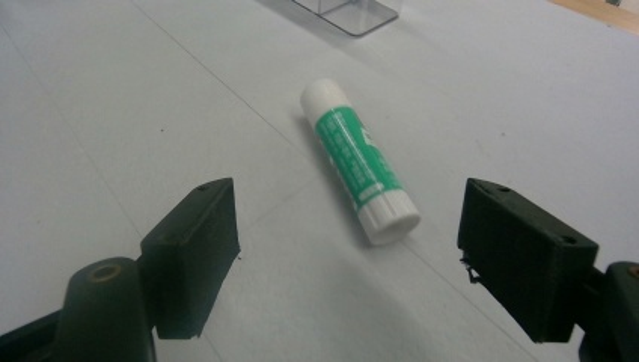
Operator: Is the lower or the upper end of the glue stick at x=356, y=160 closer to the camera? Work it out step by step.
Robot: Ends: upper x=313, y=82; lower x=399, y=239
Axis, lower to upper (right, down, forward): (-0.36, -0.79, 0.50)
Result: Lower.
